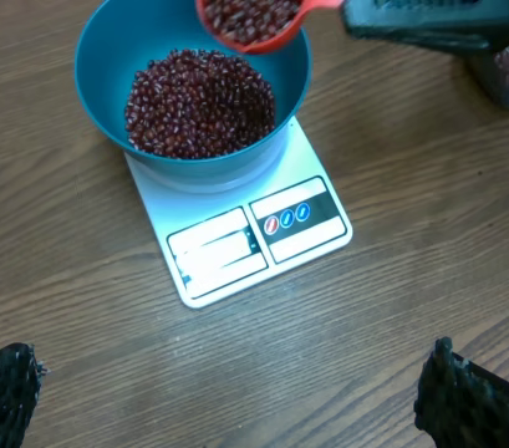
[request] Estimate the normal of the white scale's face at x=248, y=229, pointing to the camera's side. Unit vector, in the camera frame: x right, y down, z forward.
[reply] x=0.11, y=-0.22, z=-0.97
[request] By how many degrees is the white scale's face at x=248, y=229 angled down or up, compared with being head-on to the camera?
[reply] Up by 12°.
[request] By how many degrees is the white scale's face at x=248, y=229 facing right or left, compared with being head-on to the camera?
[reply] Right by 6°.
